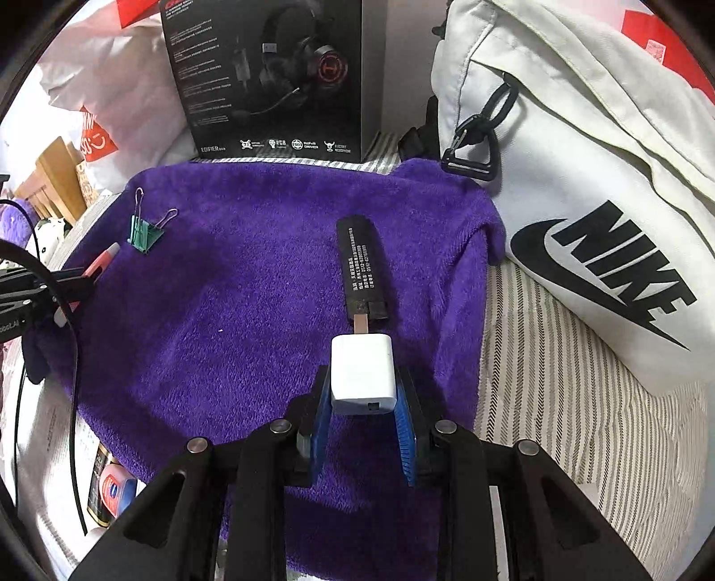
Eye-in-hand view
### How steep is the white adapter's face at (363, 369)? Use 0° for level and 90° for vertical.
4°

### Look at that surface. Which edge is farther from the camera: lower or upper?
upper

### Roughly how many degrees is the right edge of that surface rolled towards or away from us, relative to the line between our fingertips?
0°

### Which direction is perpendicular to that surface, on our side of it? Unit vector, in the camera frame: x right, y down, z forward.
(-0.02, -0.62, -0.78)

